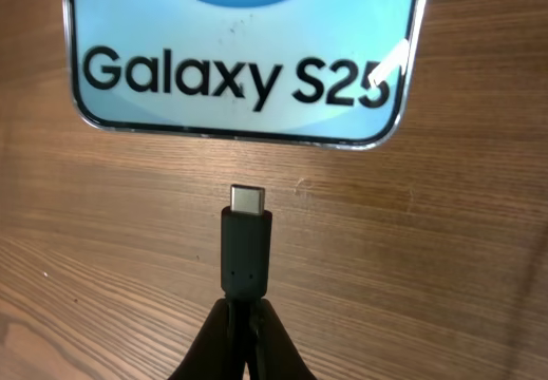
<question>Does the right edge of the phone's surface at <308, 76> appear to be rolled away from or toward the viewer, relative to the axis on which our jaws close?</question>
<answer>toward</answer>
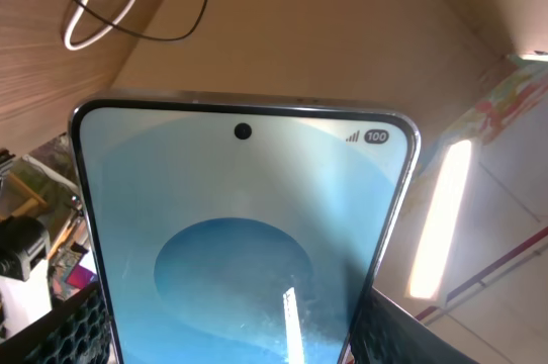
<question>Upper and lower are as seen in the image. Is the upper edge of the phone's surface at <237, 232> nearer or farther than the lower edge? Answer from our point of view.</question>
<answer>nearer</answer>
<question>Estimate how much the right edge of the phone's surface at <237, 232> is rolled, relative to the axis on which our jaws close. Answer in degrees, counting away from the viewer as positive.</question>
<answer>-1</answer>
